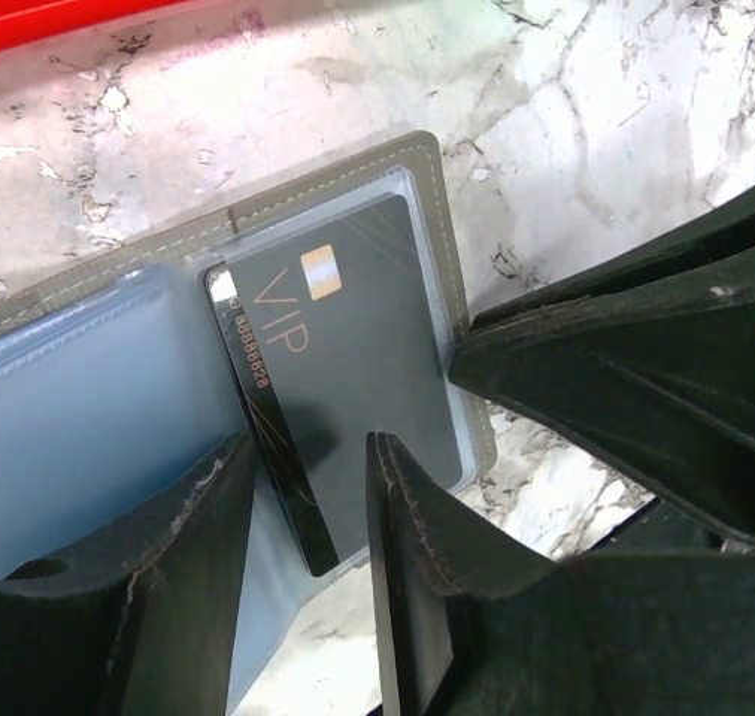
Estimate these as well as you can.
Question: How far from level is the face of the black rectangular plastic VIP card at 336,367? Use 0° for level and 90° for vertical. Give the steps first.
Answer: Normal (right, down, forward): [0.62, 0.16, -0.76]
Up: [0.61, 0.18, -0.77]
Result: 1 degree

